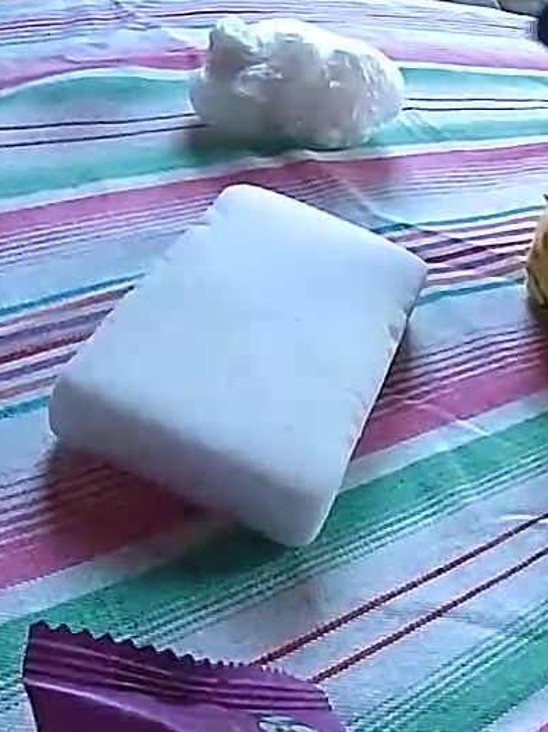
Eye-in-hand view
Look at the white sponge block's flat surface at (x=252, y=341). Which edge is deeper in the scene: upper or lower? the upper edge
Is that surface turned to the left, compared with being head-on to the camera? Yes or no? no
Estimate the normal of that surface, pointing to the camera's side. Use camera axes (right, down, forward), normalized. x=0.25, y=-0.72, z=-0.65
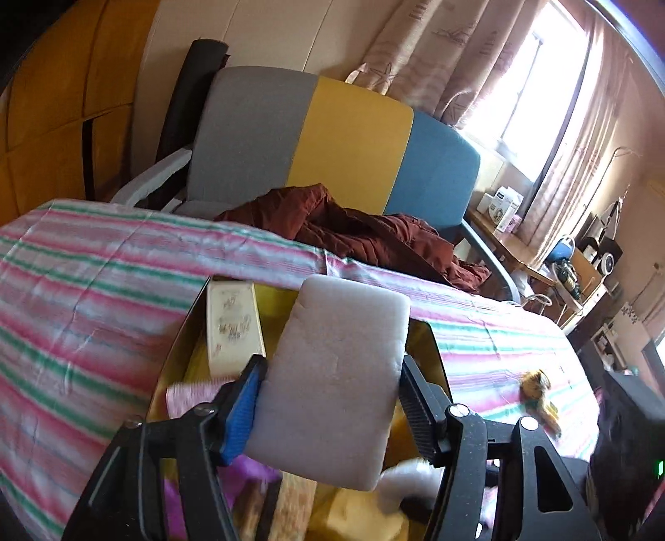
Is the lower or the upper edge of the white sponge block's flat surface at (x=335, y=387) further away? the upper edge
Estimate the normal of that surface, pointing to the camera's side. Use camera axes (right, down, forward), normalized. x=-0.01, y=-0.65, z=-0.76
